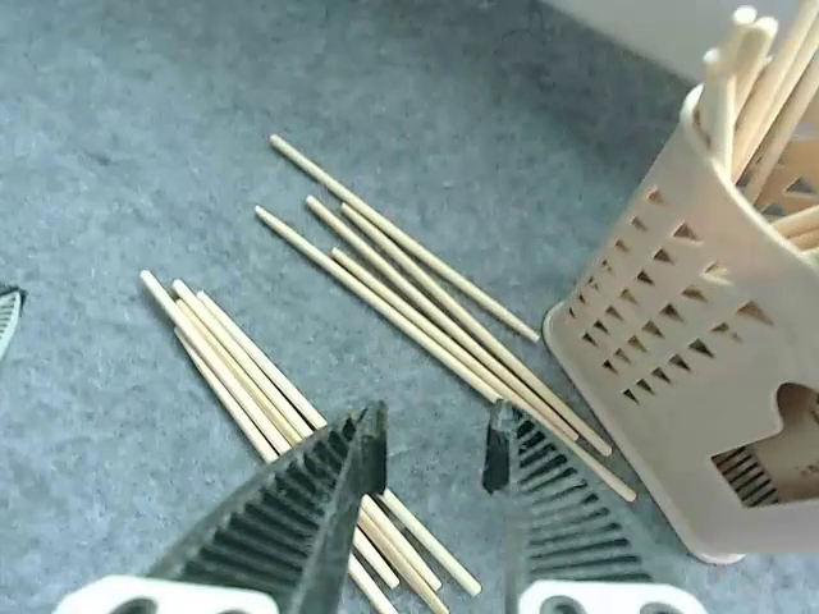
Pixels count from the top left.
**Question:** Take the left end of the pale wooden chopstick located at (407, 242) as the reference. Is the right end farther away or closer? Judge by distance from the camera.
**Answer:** Closer.

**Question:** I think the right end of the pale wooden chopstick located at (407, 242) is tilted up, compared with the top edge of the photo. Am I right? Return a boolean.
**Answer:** False

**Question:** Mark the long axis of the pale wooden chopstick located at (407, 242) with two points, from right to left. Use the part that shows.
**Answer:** (537, 340) and (270, 137)

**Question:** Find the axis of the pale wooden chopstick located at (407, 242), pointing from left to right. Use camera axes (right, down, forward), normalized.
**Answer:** x=0.76, y=0.60, z=-0.22

